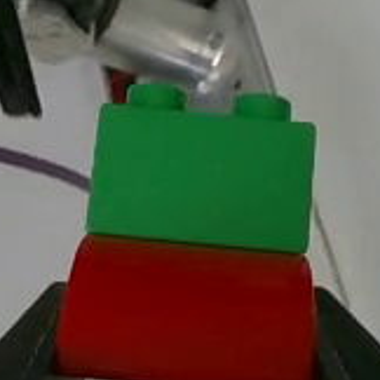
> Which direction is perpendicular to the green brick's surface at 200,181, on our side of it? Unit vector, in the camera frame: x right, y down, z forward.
[0.00, -0.14, -0.99]
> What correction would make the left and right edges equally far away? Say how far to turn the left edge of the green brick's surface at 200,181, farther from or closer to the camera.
turn it 1 degree farther from the camera
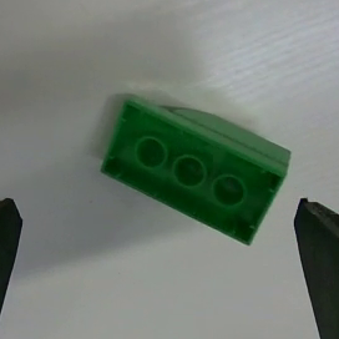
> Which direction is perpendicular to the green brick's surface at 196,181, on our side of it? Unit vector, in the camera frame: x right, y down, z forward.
[-0.22, 0.26, -0.94]
